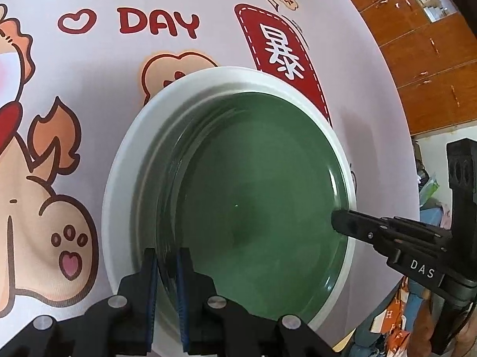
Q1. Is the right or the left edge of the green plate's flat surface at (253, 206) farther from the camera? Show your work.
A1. Normal (right, down, forward): x=0.55, y=-0.09, z=-0.83
Result: right

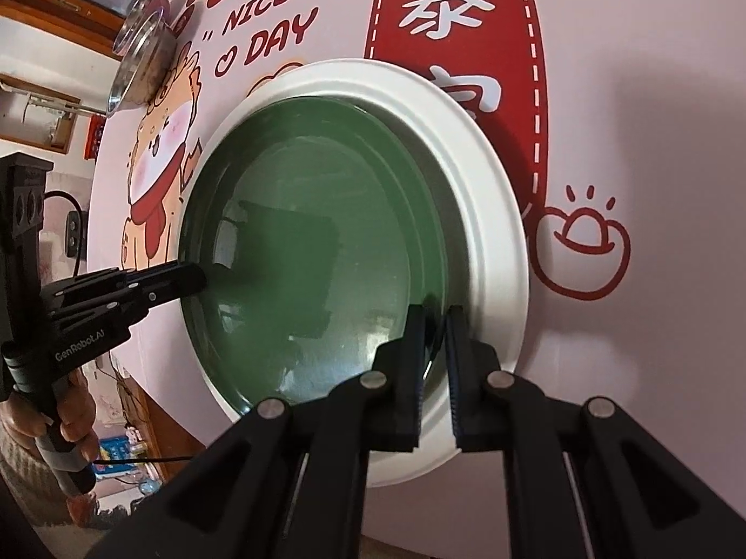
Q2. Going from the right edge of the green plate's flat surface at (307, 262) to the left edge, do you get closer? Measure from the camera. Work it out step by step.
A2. Normal (right, down, forward): x=-0.48, y=0.06, z=-0.88
Result: no

